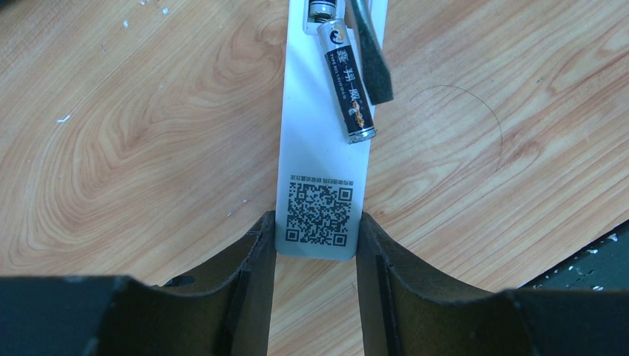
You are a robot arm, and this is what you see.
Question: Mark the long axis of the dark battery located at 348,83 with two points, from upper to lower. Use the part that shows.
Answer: 329,20 and 364,140

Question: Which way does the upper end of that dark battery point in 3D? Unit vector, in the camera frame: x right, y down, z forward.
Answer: (-0.30, -0.95, -0.12)

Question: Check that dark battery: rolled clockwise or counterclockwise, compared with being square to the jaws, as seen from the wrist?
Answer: CCW.

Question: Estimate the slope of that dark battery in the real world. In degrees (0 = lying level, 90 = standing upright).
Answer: 3°.

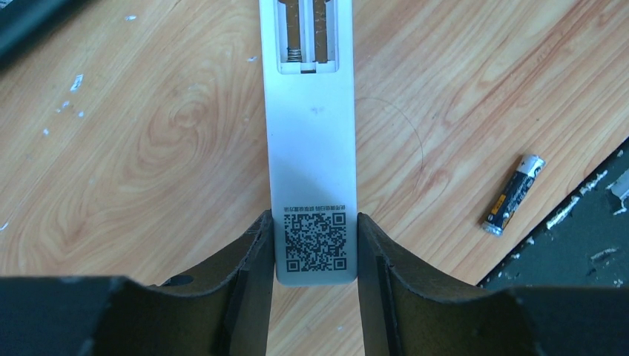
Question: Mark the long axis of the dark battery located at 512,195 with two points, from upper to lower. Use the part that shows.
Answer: 536,155 and 489,233

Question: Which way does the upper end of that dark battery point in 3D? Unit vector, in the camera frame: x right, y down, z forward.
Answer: (0.45, -0.88, -0.13)

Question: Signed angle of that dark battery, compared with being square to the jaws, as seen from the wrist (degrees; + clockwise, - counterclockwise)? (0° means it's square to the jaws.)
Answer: 34

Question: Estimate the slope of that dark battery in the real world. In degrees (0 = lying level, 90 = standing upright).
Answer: 1°.

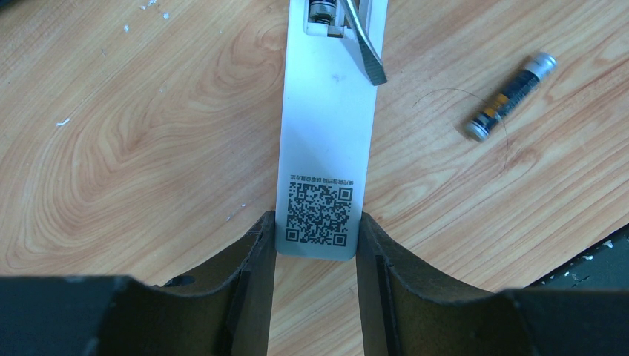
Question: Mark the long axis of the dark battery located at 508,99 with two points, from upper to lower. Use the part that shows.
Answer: 550,55 and 471,137

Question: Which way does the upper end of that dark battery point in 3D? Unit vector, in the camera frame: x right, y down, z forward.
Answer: (0.66, -0.74, -0.16)

